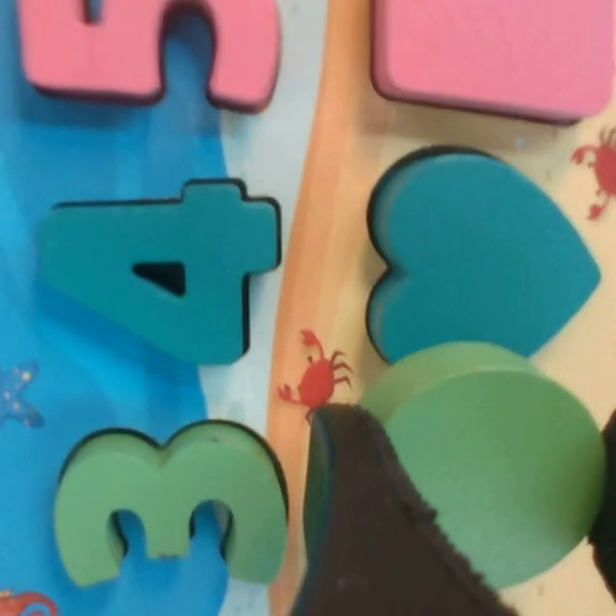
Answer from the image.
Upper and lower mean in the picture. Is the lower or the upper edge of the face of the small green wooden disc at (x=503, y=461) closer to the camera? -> Upper.
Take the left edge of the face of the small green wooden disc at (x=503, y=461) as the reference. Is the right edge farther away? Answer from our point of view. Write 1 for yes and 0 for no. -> 1
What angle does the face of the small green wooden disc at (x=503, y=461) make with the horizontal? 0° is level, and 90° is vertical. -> 8 degrees.
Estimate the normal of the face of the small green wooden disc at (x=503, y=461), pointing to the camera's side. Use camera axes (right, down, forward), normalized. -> x=0.19, y=0.30, z=-0.94
